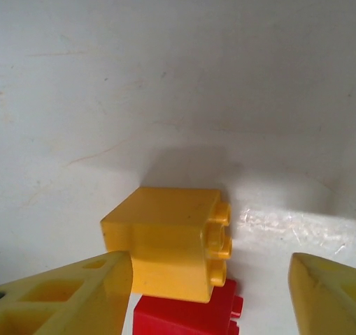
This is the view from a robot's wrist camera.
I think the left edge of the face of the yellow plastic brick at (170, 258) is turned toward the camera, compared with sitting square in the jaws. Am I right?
nope
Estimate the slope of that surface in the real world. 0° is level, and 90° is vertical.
1°
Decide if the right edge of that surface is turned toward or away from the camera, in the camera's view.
toward the camera
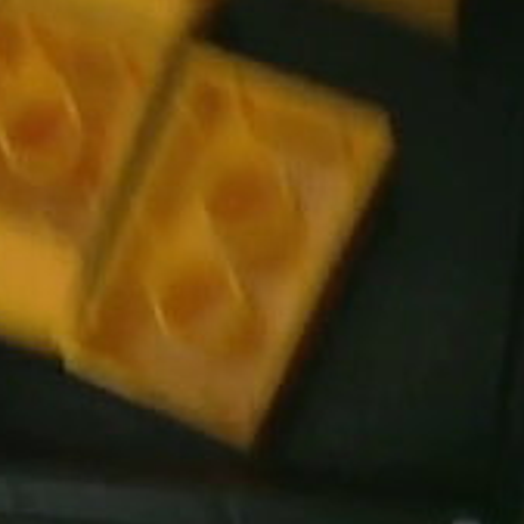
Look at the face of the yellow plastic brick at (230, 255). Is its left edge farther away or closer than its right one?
farther away
